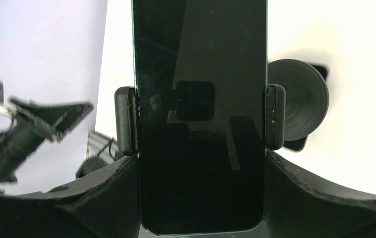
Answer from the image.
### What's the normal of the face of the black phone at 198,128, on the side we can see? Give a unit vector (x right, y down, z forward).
[0.00, 0.09, -1.00]

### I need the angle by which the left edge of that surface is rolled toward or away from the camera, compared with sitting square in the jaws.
Toward by 4°

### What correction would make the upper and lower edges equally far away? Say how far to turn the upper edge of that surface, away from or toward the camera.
Turn it away from the camera by 7°

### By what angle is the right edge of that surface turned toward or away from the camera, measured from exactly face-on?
Away by 3°

